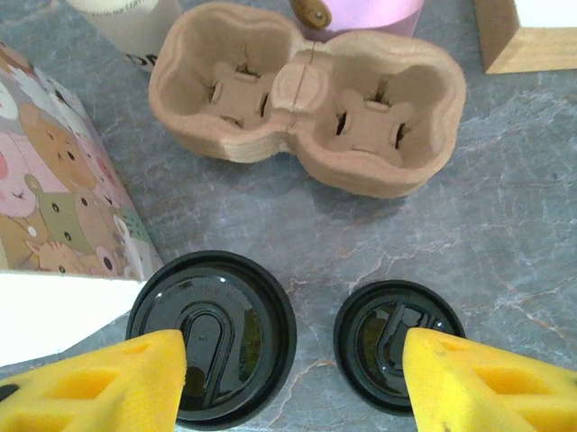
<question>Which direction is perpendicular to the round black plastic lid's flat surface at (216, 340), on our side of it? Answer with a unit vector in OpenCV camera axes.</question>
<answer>(-0.13, -0.23, -0.97)</answer>
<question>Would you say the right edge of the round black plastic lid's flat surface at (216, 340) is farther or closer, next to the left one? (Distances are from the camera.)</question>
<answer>closer</answer>
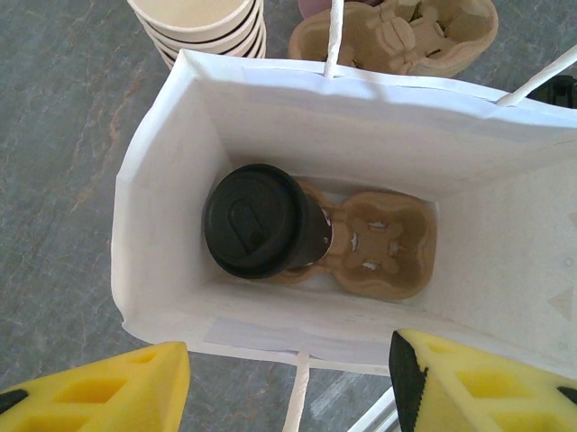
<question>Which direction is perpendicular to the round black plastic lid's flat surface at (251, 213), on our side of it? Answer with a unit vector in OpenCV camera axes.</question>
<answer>(-0.35, -0.13, -0.93)</answer>
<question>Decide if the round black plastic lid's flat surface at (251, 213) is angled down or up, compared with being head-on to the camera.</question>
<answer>up</answer>
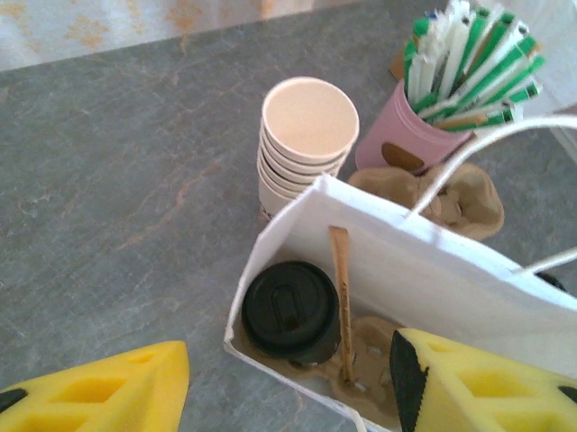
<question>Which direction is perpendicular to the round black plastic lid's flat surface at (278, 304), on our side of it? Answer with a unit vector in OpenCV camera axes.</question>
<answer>(-0.18, -0.47, -0.86)</answer>
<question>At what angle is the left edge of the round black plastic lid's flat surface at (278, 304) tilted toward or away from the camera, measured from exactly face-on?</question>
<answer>away by 12 degrees</answer>
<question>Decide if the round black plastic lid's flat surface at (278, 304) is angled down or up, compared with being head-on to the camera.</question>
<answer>up</answer>
